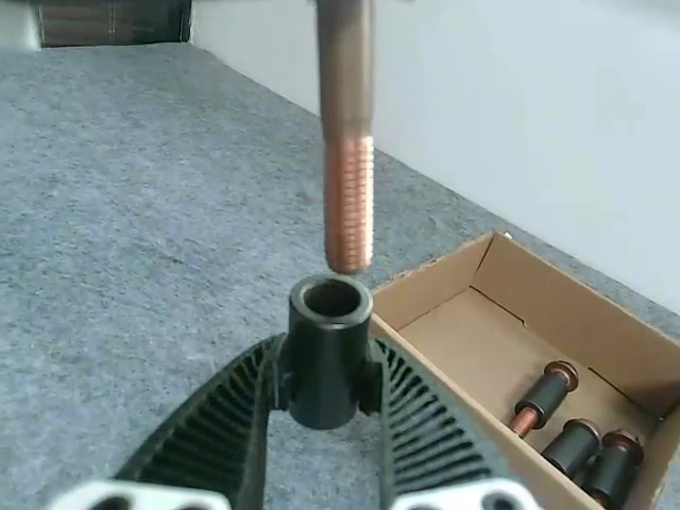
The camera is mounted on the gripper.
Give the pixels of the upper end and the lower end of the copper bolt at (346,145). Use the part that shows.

(343,0) and (349,273)

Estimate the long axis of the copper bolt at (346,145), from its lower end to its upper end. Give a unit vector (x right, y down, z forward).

x=-0.03, y=-0.93, z=-0.37

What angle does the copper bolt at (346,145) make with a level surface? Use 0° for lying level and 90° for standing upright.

71 degrees

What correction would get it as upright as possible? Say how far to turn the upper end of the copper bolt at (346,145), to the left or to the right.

turn it right by 15 degrees

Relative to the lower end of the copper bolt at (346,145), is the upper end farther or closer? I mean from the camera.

closer

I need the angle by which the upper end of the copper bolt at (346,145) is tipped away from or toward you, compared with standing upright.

away by 13 degrees

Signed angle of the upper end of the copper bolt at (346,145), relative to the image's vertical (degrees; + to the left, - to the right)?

1

